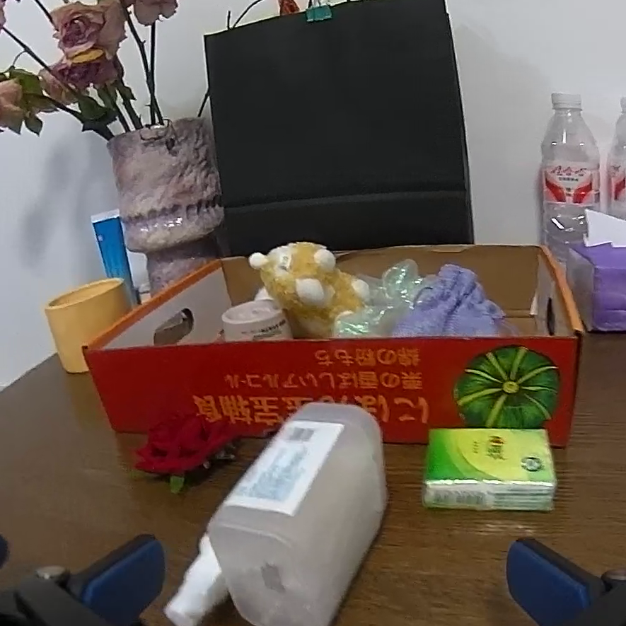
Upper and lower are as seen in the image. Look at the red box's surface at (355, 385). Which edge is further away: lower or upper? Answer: The lower edge.
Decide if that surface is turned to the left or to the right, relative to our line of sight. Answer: To the left.
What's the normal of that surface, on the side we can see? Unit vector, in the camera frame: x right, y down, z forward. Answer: [-0.29, 0.39, -0.87]
